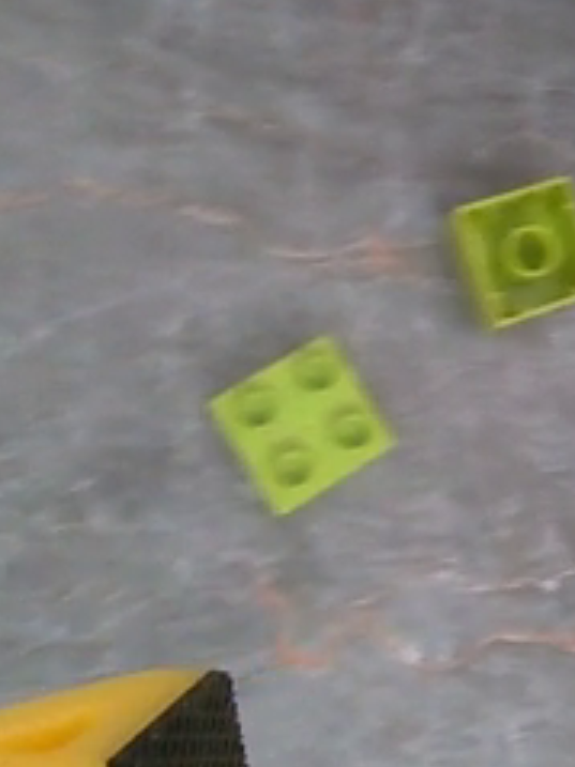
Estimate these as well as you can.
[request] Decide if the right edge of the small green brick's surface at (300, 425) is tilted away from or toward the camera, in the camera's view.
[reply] Away.
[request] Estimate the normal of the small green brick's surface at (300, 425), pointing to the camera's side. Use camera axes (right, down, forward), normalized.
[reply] x=0.15, y=-0.07, z=-0.99
